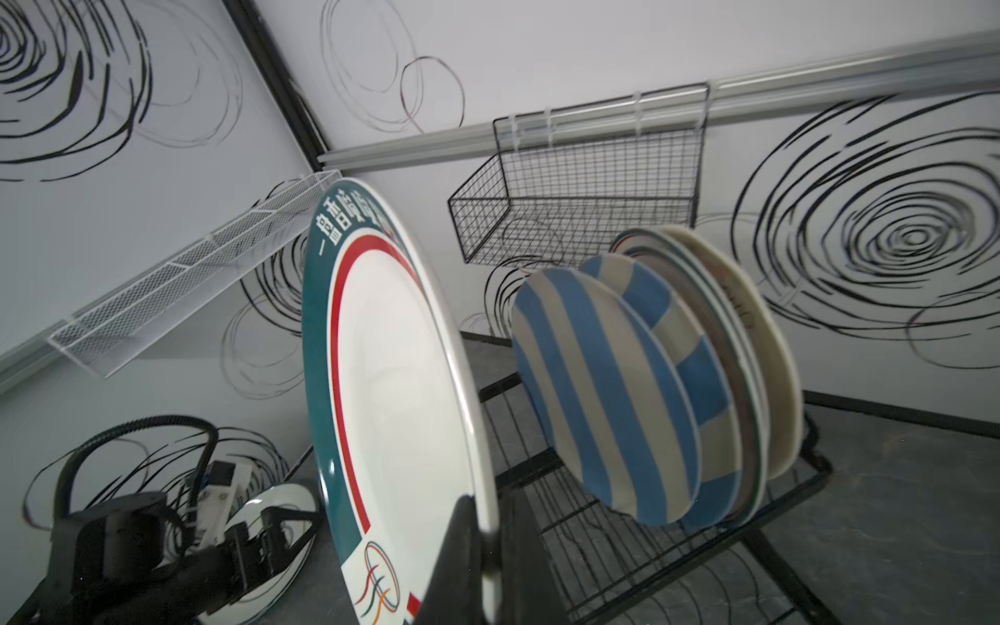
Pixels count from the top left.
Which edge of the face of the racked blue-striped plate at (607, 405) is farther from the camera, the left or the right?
The left edge.
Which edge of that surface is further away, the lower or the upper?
The lower edge.
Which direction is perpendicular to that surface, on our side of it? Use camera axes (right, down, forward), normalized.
x=-0.81, y=0.33, z=-0.49
